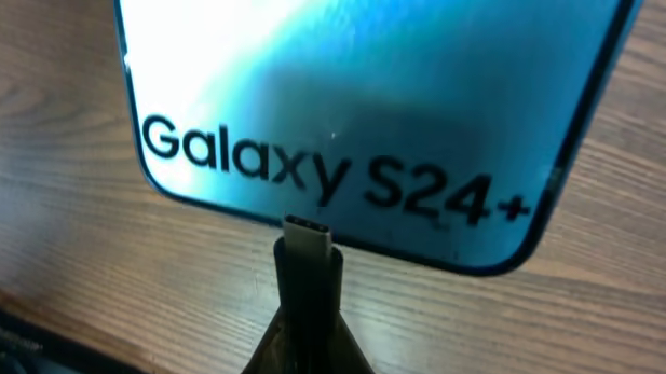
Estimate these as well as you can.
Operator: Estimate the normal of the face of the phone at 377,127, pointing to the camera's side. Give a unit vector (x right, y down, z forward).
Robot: [-0.26, 0.35, -0.90]
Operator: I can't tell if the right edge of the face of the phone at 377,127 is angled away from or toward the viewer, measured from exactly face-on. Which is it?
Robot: toward
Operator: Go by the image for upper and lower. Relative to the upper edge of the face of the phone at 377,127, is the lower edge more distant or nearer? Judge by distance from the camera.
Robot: more distant
